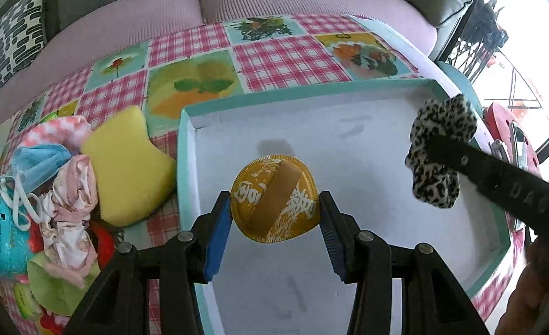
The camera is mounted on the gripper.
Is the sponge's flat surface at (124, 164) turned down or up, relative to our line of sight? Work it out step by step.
Normal (right, down, forward): x=0.10, y=-0.42, z=-0.90
Result: Up.
